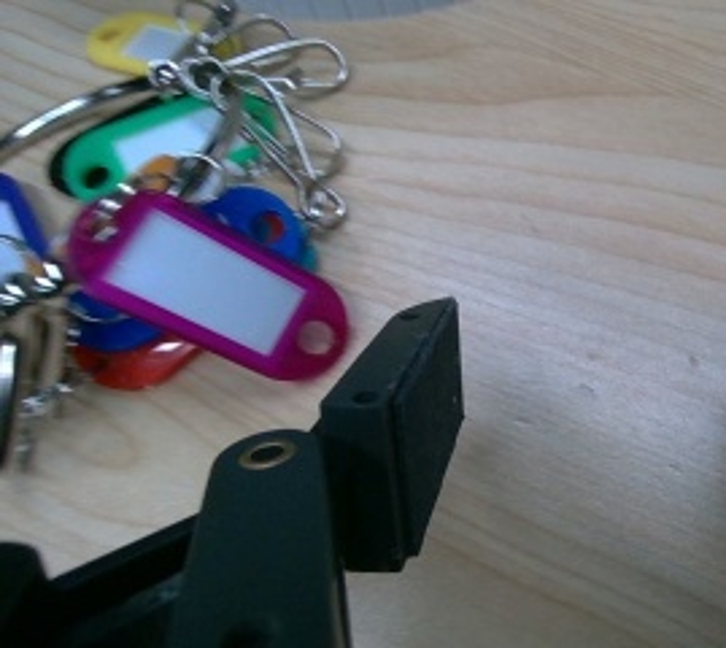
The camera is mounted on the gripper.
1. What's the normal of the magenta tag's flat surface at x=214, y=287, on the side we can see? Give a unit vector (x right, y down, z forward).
x=0.32, y=0.01, z=-0.95
